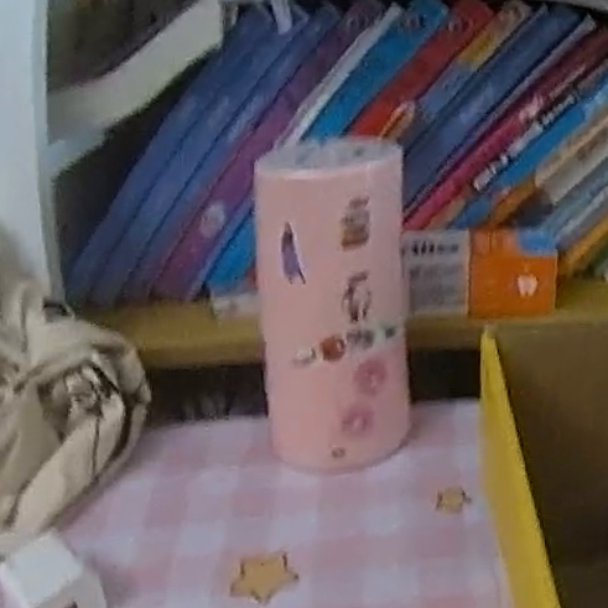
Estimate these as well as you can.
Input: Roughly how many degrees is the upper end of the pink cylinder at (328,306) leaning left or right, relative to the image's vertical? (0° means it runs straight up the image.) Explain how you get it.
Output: Ends: upper (323,141); lower (345,471)
Result: 4 degrees left
